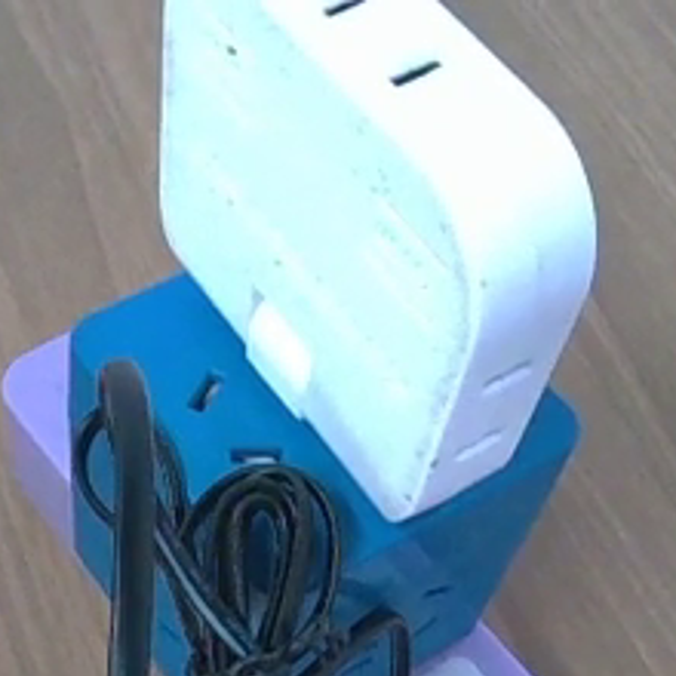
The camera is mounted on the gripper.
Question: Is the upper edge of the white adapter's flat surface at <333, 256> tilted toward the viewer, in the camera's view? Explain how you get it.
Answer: Normal (right, down, forward): (-0.81, 0.36, -0.47)
Result: yes

